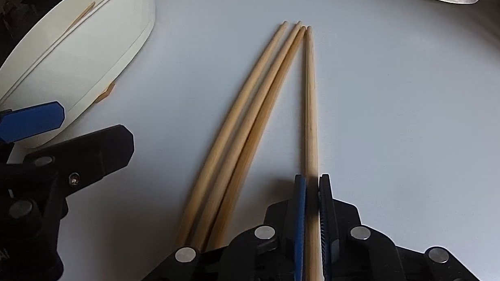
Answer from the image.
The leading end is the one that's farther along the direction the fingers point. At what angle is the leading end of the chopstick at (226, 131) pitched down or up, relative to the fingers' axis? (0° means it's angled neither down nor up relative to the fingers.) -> 39 degrees up
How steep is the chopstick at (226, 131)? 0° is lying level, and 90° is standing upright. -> 0 degrees
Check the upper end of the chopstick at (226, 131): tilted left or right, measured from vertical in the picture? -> Right
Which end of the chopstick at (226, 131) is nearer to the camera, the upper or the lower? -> Lower
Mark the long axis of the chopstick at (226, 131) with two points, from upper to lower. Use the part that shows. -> (286, 21) and (177, 246)
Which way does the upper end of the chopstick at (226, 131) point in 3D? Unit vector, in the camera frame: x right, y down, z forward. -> x=0.35, y=-0.82, z=0.46
